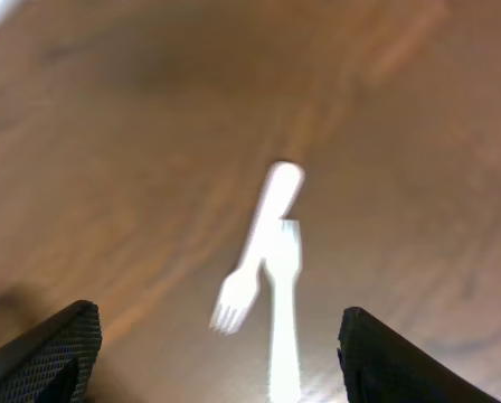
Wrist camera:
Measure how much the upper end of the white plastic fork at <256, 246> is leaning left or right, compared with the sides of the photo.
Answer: 22° right
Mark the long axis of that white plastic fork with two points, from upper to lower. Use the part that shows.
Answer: <290, 162> and <221, 332>
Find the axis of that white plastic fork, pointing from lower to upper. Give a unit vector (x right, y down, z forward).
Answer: x=0.37, y=-0.93, z=0.02
